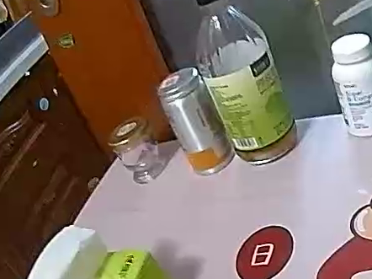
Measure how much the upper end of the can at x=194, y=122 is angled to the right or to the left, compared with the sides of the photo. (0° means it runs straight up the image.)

22° to the left.

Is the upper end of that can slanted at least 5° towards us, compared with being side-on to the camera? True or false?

True.

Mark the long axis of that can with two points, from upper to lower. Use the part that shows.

x=174, y=72 and x=216, y=173

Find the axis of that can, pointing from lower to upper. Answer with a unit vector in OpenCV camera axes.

x=-0.39, y=-0.82, z=-0.41

